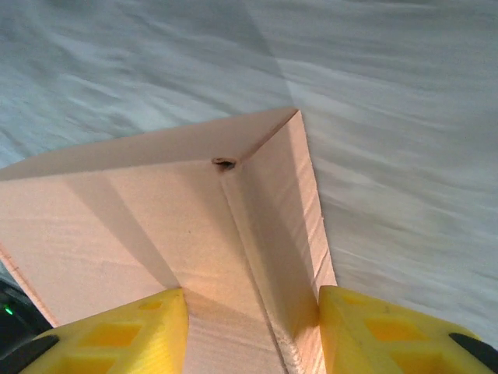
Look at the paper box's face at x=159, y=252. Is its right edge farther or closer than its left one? Closer
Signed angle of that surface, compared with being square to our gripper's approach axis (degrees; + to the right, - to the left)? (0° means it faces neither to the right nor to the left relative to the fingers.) -26
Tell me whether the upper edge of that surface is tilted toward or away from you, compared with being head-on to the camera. Toward me
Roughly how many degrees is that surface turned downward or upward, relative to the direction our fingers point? 4 degrees downward
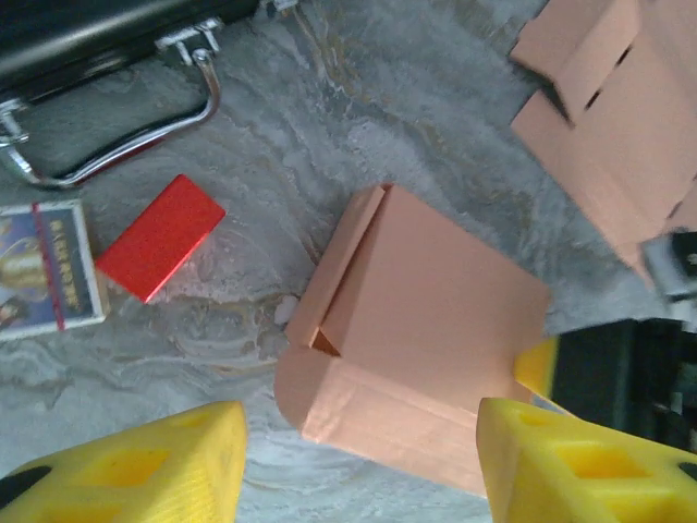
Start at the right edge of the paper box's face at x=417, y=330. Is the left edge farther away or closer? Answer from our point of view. Closer
